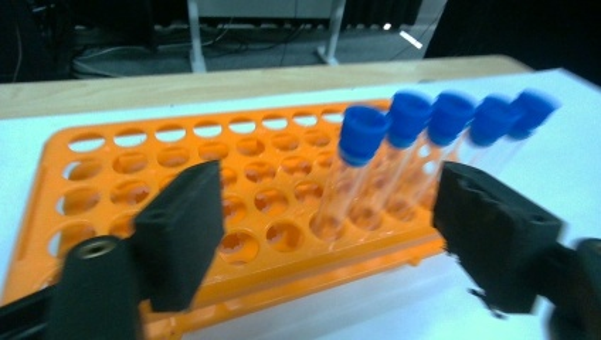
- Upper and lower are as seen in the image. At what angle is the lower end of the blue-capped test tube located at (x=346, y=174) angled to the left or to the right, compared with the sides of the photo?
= Left by 21 deg
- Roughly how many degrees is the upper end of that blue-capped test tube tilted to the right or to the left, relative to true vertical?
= Right by 1 deg
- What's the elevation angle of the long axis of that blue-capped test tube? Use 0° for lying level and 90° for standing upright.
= 84 deg
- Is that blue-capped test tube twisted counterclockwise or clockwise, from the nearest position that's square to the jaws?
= CW
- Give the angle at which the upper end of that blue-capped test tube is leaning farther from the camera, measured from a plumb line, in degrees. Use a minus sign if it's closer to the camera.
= -6
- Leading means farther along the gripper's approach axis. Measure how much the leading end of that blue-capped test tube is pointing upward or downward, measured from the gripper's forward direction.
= Down by 58 deg
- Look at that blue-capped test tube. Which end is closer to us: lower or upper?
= Upper
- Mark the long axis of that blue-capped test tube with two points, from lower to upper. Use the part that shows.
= (x=321, y=238) and (x=372, y=107)
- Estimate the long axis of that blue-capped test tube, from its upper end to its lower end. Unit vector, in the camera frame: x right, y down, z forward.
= (-0.13, 0.63, 0.76)
